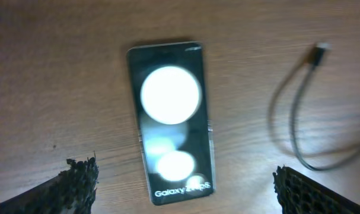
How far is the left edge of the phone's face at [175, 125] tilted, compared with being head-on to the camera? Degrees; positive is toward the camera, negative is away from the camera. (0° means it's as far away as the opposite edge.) 3
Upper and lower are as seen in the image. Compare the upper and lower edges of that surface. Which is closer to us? the upper edge
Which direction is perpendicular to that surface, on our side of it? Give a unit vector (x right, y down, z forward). x=0.07, y=0.20, z=-0.98
